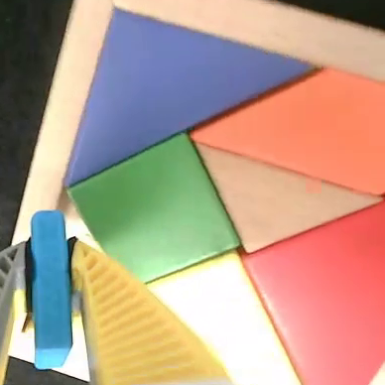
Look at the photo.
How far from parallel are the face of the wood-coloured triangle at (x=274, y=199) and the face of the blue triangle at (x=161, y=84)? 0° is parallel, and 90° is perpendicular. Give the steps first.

Normal (right, down, forward): x=0.12, y=0.30, z=-0.94
Other normal: x=0.14, y=0.38, z=-0.91
Result: 5°

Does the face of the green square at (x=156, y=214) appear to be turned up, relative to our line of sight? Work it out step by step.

Normal (right, down, forward): x=0.13, y=0.31, z=-0.94
Result: No

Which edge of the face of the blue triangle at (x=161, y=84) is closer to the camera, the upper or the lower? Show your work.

Normal (right, down, forward): x=0.14, y=0.38, z=-0.91
Result: The upper edge

